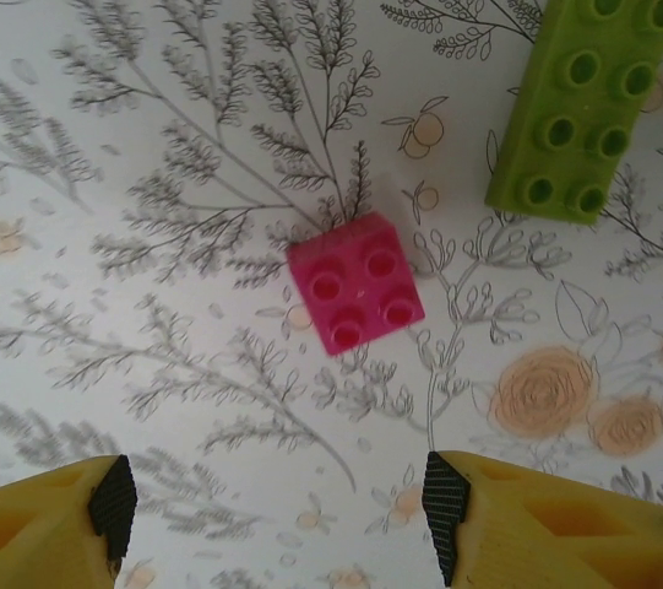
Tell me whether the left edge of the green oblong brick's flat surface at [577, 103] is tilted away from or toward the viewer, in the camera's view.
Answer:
toward
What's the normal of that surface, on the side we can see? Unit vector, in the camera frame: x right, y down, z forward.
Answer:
x=0.08, y=0.35, z=-0.93
